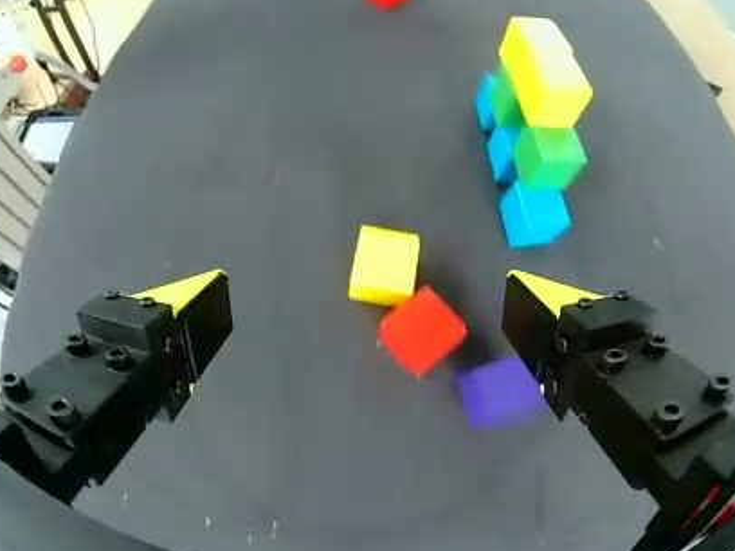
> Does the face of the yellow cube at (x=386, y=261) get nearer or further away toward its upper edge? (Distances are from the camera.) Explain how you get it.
Normal (right, down, forward): [0.03, -0.28, -0.96]
Result: Further away
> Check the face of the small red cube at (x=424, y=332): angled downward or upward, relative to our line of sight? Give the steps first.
Normal (right, down, forward): [0.04, -0.29, -0.96]
Result: Up
